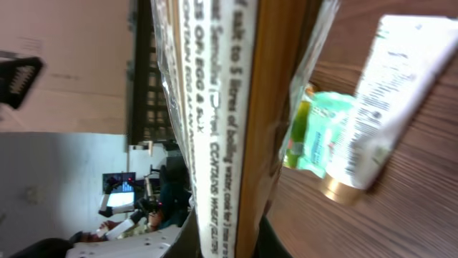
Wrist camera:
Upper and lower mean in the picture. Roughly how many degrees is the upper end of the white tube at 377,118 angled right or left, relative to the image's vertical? right by 27°
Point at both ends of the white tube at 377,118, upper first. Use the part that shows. 429,16 and 335,200
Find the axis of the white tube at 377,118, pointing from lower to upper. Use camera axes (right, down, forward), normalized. x=0.30, y=-0.91, z=-0.27
